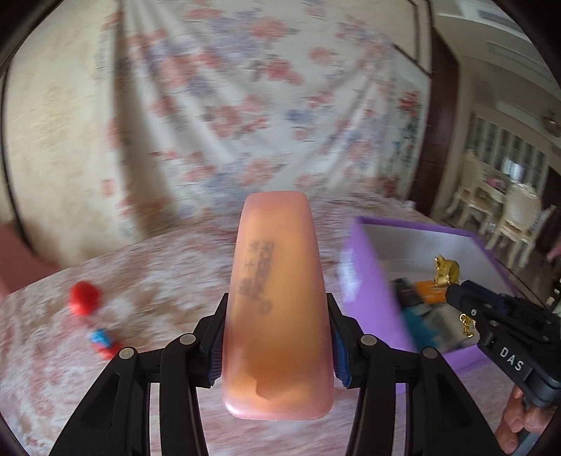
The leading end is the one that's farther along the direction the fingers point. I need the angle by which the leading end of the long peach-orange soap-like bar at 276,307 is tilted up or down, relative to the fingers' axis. 35° up
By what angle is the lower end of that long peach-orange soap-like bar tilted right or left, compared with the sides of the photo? 0°
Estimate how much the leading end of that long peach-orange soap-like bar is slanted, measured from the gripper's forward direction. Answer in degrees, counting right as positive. 1
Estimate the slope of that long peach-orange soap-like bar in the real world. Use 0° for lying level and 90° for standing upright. 14°
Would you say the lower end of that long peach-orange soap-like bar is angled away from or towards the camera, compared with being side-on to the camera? Towards the camera
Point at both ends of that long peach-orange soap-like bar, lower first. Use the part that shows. 276,421 and 277,191
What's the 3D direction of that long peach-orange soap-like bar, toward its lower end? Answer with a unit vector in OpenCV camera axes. (0.00, 0.73, -0.68)
